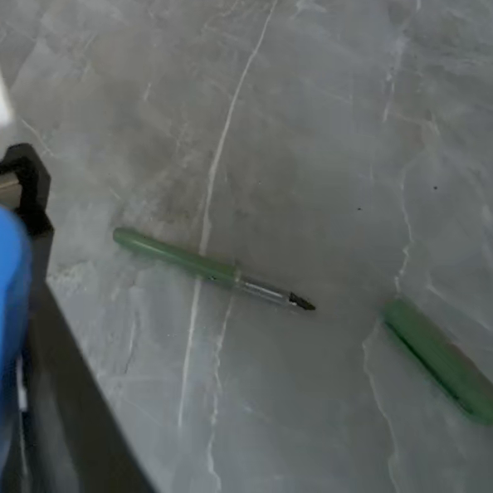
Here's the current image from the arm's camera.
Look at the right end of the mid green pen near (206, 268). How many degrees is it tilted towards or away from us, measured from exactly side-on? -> 7° towards
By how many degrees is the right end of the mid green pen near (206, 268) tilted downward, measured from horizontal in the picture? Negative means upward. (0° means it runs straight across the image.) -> 21
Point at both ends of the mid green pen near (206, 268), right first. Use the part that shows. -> (314, 309) and (113, 232)
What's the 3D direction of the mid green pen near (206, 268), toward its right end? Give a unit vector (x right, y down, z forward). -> [0.97, 0.24, -0.07]
